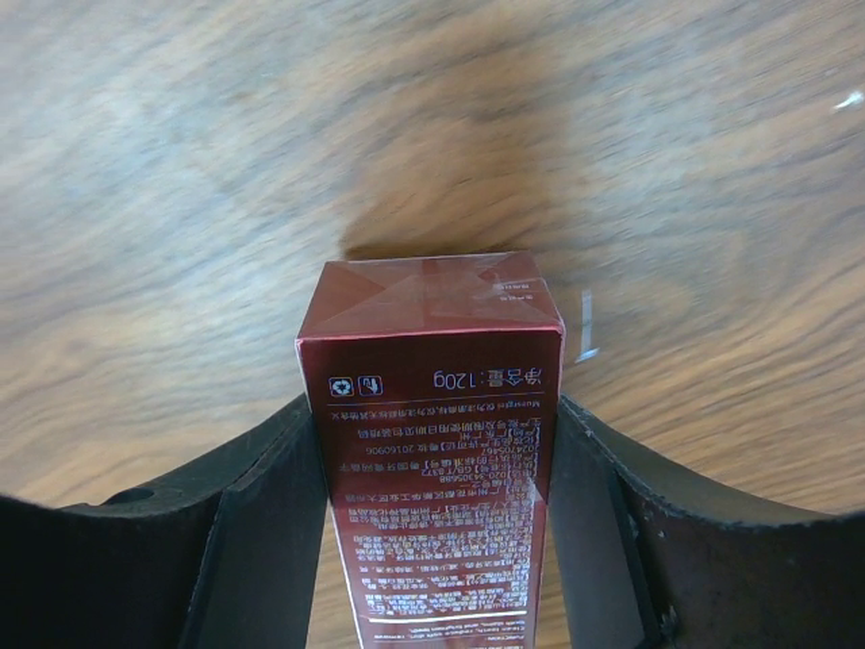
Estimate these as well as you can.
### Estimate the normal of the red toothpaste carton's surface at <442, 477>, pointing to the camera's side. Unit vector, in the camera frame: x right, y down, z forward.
x=0.02, y=0.48, z=-0.87

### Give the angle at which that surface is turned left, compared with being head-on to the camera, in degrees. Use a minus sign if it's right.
-3

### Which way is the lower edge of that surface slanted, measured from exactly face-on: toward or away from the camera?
away

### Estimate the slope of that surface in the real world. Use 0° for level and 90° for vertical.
5 degrees

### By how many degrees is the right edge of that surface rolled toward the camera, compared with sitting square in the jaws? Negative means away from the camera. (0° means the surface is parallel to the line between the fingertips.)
-2

